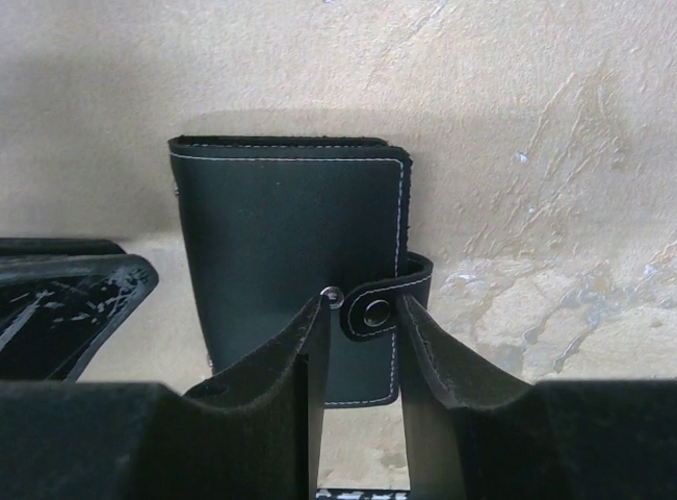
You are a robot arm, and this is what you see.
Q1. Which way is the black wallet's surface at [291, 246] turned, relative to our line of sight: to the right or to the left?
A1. left

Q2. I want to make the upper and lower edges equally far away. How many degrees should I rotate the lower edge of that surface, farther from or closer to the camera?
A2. turn it closer to the camera by 25 degrees

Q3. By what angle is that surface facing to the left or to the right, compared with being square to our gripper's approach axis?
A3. left by 2 degrees

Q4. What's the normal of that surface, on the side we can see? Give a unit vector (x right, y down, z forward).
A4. x=-0.09, y=0.42, z=-0.90

